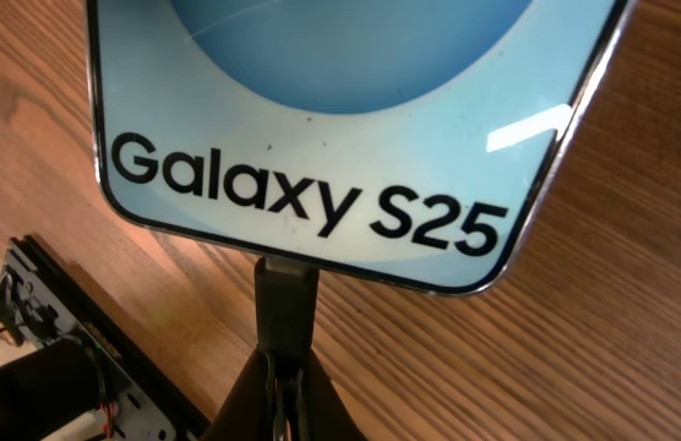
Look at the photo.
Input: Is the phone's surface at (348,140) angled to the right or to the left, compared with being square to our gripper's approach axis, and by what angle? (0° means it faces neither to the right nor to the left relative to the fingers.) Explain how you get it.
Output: Normal (right, down, forward): [-0.07, 0.41, -0.91]
Fingers: [-0.12, -0.42, 0.90]
Result: left by 11 deg
